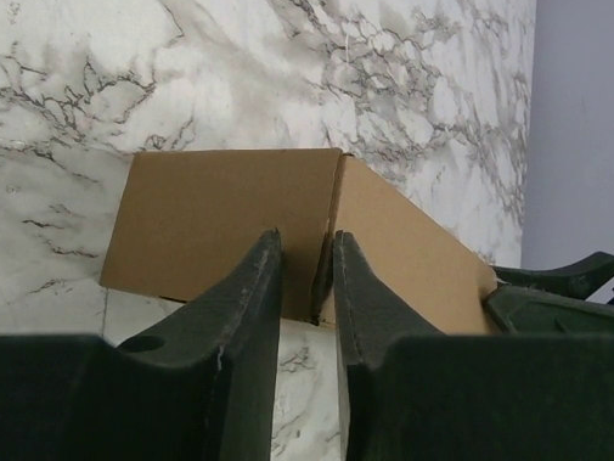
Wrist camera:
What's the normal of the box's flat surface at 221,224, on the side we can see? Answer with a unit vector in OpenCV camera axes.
(-0.53, -0.21, -0.82)
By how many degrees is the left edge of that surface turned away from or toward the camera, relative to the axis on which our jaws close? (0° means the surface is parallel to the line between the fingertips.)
30° away
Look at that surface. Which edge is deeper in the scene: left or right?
left
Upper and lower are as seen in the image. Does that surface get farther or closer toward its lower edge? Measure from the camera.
closer
